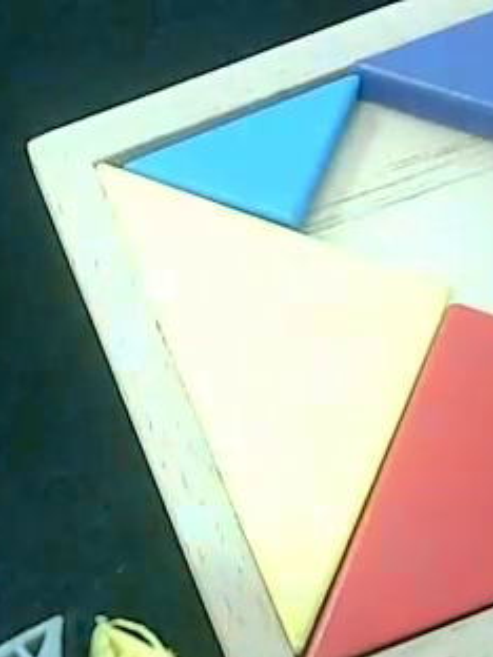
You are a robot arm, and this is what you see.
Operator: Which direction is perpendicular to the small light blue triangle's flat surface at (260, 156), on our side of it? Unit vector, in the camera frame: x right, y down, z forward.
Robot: x=0.05, y=-0.45, z=-0.89
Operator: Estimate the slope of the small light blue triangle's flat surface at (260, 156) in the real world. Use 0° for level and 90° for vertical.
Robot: 0°
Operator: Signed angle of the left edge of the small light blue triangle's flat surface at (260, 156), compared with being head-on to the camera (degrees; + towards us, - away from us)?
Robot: 4
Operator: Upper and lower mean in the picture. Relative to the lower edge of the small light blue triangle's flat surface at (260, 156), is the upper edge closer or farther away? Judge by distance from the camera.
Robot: farther away
